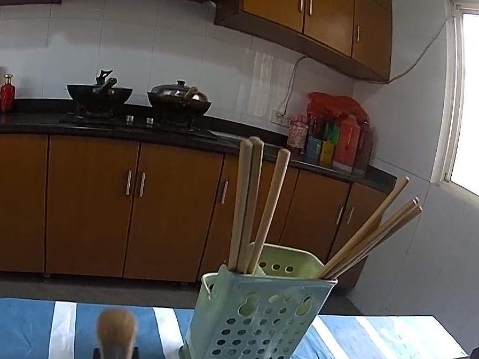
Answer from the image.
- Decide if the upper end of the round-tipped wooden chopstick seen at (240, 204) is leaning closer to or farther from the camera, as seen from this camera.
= Closer to the camera
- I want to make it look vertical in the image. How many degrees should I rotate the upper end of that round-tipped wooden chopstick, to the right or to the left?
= Turn it 7° to the left
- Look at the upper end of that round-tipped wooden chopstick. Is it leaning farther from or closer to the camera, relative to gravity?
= Closer to the camera
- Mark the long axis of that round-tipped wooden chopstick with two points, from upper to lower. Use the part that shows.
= (246, 138) and (230, 270)
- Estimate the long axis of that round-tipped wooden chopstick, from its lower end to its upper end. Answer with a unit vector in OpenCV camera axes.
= x=0.09, y=-0.79, z=-0.60
